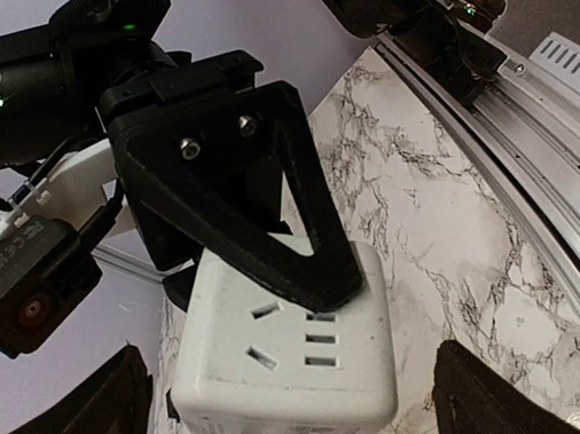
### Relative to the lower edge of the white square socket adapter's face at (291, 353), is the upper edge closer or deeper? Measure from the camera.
deeper

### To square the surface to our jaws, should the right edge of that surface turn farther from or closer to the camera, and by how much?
turn it 7 degrees closer to the camera

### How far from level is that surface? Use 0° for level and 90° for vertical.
58 degrees

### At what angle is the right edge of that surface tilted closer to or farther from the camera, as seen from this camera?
7 degrees farther from the camera

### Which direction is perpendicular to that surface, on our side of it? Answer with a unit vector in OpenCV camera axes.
x=0.10, y=-0.68, z=-0.72

